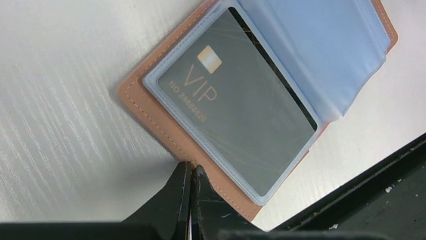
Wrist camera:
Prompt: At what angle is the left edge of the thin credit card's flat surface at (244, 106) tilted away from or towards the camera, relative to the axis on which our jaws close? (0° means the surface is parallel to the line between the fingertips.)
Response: towards by 20°

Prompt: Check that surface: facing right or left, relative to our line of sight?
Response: right

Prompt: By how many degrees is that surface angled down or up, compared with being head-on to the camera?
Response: down by 3°

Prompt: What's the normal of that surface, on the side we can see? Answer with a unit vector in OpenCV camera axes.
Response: [0.40, 0.08, -0.91]

